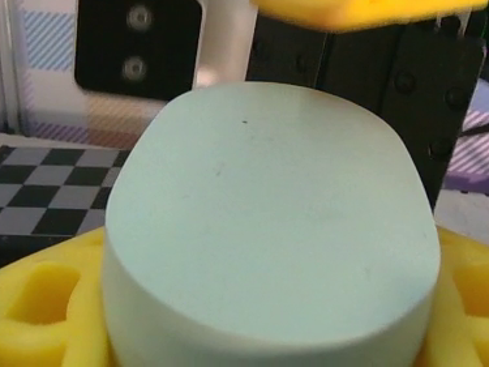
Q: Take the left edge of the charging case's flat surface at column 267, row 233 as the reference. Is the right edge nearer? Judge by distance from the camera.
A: nope
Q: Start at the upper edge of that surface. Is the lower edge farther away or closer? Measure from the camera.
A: closer
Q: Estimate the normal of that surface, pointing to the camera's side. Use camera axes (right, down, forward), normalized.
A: x=0.09, y=-0.75, z=-0.65
